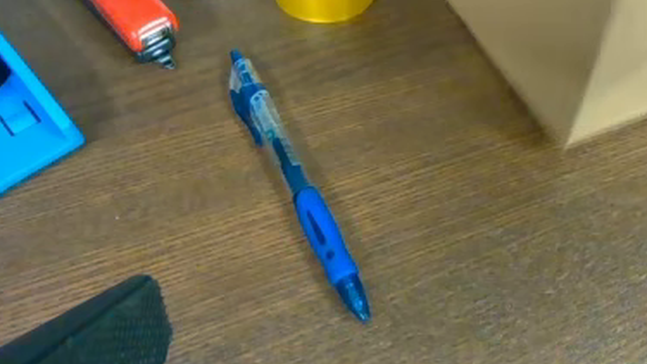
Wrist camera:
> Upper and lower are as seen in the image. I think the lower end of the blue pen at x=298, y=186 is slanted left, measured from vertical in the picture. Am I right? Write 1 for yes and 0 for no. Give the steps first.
Ends: lower x=368, y=320; upper x=229, y=52
Result: 0
